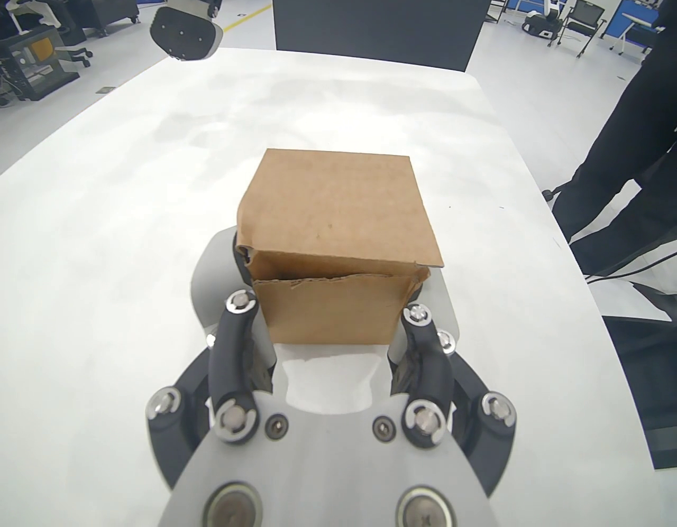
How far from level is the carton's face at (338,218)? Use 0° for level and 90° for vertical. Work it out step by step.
Normal (right, down, forward): [0.06, -0.62, -0.78]
Up: [0.06, -0.57, -0.82]
Result: 4°
